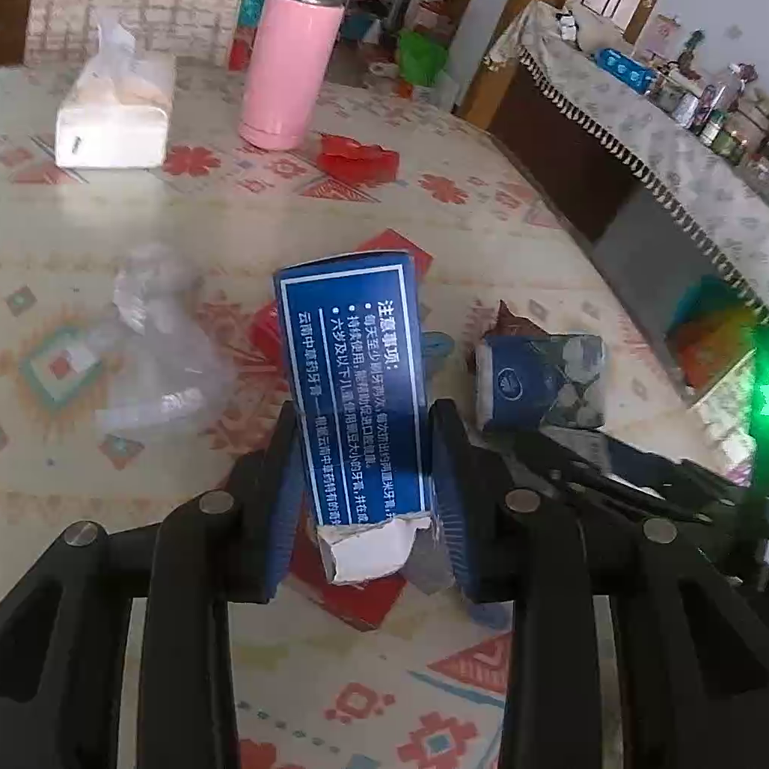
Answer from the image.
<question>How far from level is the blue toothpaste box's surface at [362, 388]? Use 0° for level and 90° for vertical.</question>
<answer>53 deg</answer>
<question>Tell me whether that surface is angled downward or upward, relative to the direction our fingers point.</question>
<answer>up</answer>
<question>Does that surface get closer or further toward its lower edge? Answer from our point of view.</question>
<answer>further</answer>
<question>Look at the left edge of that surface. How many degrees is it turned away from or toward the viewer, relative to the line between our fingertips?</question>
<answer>3 deg toward</answer>
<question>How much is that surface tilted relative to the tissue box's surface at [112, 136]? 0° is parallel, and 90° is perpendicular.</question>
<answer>44 deg</answer>
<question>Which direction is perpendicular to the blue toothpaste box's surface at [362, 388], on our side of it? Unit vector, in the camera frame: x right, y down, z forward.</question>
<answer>(0.09, 0.30, -0.95)</answer>
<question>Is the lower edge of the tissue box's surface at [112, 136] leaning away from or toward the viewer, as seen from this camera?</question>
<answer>away</answer>
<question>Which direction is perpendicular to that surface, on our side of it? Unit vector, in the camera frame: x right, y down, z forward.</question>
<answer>(0.32, 0.82, -0.47)</answer>
